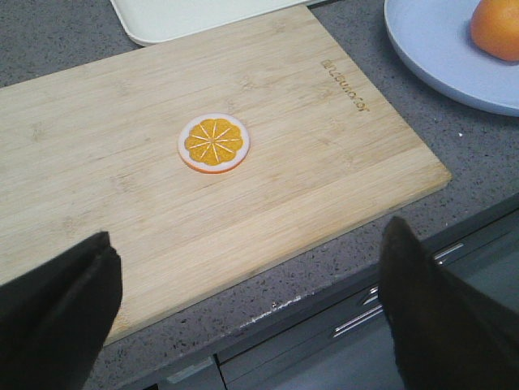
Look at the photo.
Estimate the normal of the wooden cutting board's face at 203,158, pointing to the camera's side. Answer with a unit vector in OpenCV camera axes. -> x=0.04, y=-0.49, z=-0.87
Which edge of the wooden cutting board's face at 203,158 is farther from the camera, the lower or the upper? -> the upper edge
